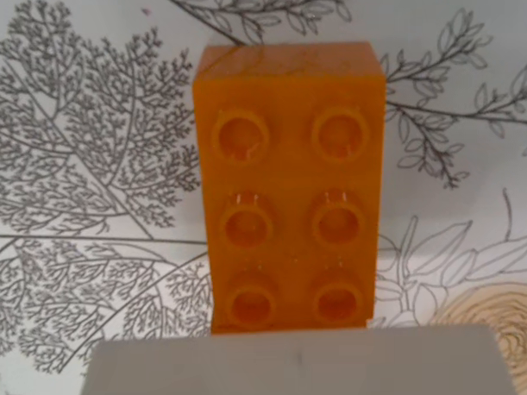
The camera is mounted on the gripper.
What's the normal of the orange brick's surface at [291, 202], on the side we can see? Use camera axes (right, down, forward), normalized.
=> x=-0.03, y=0.49, z=-0.87
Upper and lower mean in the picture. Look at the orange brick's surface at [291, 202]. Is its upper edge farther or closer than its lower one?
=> closer
